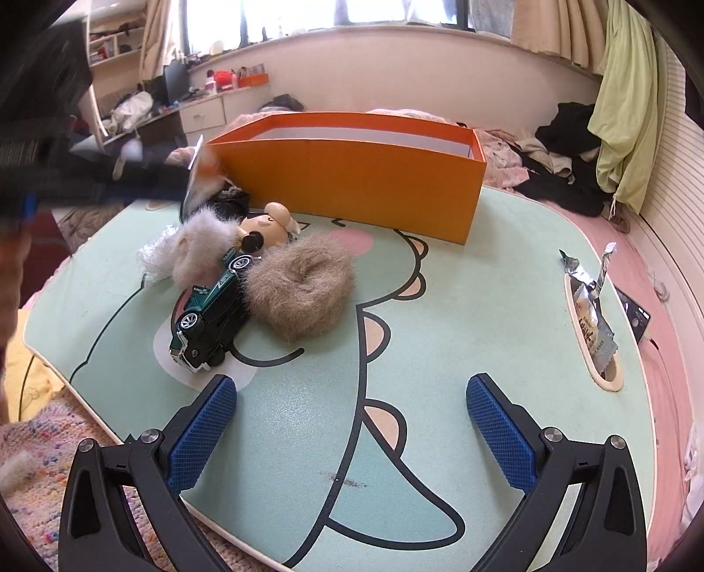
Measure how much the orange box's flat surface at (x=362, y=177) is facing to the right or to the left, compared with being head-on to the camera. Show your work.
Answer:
Normal (right, down, forward): [-0.30, 0.70, -0.66]
Result: left by 17°
